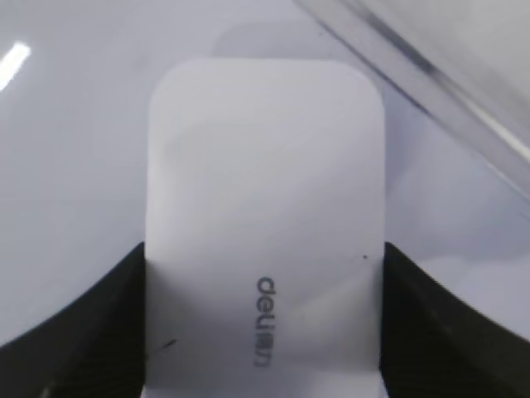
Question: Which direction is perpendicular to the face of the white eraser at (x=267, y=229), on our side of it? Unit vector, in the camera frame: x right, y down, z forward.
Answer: (0.03, 0.03, -1.00)

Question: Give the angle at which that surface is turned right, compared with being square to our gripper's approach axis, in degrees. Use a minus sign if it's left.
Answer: 0

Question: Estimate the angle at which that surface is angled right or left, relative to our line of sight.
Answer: right by 2 degrees

